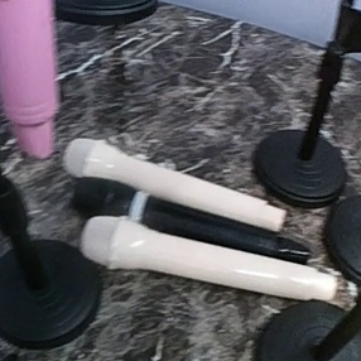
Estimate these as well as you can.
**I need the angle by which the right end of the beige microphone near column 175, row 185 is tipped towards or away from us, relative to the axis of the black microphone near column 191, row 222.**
2 deg towards

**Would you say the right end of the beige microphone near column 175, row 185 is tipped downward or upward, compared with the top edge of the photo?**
Down

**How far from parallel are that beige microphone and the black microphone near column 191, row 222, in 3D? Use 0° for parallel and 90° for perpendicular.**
3 deg

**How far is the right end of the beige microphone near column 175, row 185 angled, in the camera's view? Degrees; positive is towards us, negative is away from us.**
7

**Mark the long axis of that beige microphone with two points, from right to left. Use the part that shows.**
column 283, row 222 and column 66, row 149

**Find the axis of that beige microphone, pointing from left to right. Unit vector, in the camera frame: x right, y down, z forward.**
(0.95, 0.31, -0.10)

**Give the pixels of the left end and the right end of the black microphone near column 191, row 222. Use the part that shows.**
column 73, row 188 and column 309, row 257

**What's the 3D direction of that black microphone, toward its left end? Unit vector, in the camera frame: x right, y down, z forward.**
(-0.96, -0.27, 0.07)

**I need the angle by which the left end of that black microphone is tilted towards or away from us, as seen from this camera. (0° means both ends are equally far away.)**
1 deg away

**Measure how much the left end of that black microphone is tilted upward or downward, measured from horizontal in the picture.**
16 deg up

